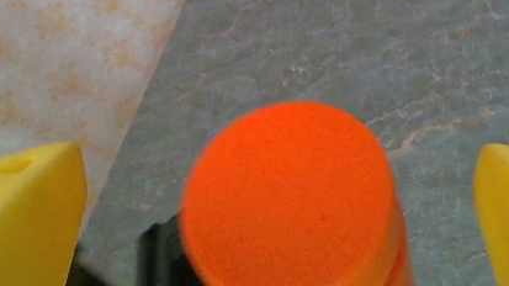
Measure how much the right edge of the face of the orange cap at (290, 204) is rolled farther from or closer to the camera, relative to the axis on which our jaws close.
Closer by 10 degrees.
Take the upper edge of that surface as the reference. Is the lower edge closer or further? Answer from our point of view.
Closer.
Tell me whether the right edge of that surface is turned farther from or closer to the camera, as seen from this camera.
Closer.
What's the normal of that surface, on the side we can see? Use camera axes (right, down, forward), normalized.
x=-0.21, y=-0.57, z=-0.79
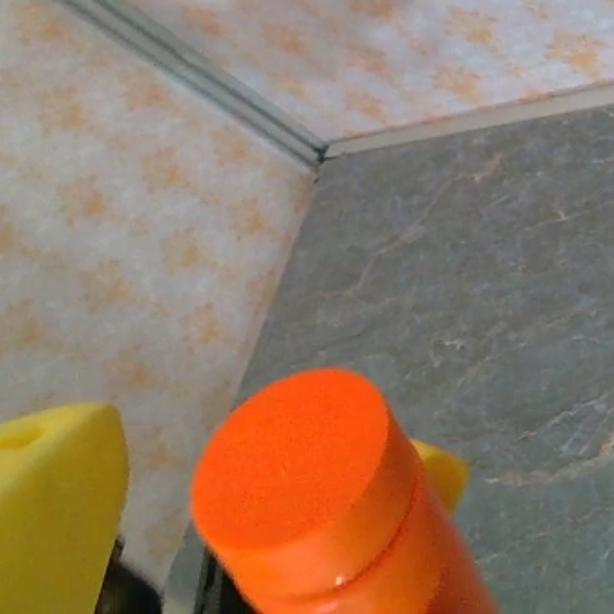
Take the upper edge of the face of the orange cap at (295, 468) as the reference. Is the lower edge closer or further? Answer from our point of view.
Closer.
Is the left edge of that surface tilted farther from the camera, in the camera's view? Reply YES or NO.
YES
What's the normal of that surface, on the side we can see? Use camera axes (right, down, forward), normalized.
x=-0.37, y=-0.71, z=-0.60
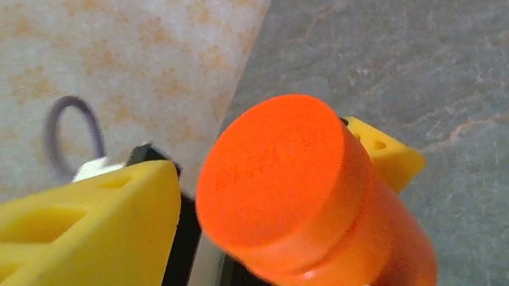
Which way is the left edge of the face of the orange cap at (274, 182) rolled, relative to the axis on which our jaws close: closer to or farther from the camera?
Farther.
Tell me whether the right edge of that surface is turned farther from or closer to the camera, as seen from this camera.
Closer.
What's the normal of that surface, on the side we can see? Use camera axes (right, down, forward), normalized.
x=-0.43, y=-0.53, z=-0.73
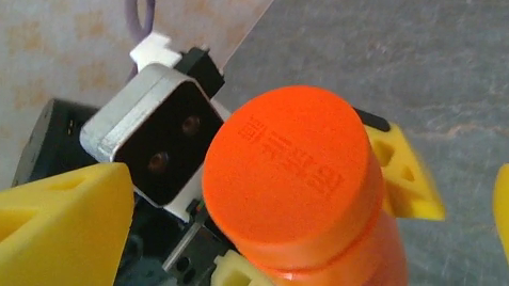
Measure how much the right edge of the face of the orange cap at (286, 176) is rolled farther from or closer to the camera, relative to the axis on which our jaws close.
Closer by 8 degrees.
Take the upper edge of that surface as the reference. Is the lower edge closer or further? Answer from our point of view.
Closer.
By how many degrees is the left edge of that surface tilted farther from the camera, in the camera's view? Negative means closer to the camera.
12
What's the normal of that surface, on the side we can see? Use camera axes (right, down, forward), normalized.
x=-0.25, y=-0.48, z=-0.84
